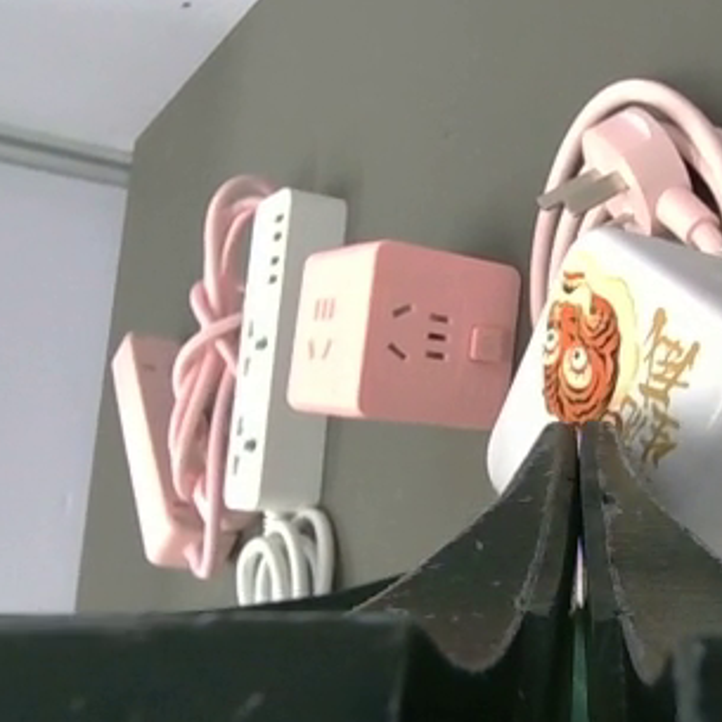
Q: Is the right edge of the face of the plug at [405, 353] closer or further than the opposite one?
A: further
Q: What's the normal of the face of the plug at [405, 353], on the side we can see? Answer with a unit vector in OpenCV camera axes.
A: (0.36, 0.04, -0.93)
